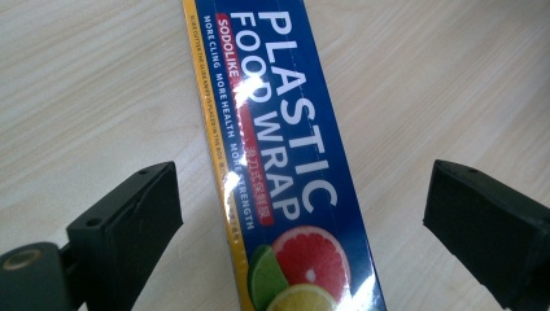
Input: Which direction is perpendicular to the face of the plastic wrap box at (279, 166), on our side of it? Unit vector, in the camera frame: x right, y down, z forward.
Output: x=0.21, y=-0.21, z=-0.96
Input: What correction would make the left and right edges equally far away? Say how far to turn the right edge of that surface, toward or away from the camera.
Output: turn it toward the camera by 13°
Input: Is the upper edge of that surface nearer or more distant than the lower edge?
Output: more distant
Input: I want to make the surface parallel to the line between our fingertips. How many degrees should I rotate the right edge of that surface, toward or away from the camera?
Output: turn it toward the camera by 12°
